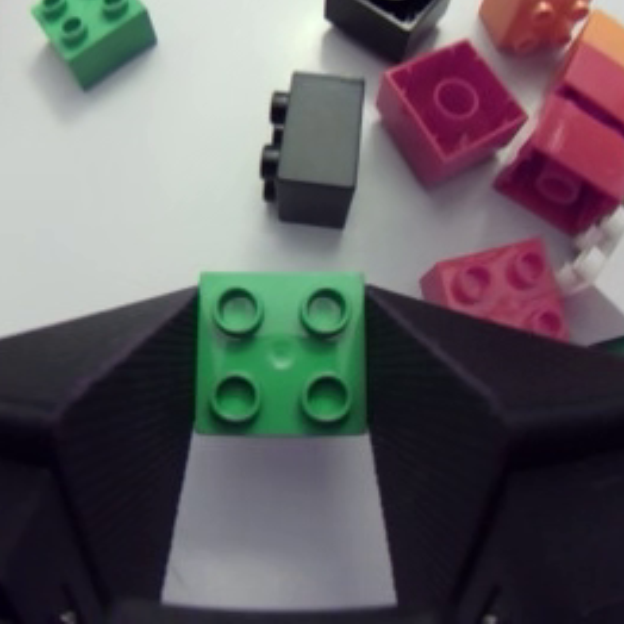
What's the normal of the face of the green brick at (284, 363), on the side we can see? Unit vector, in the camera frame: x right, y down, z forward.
[0.05, -0.11, -0.99]
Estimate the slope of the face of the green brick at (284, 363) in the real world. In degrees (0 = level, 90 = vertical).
3 degrees
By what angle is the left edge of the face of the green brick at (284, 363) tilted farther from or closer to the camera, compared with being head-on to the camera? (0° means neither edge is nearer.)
0 degrees
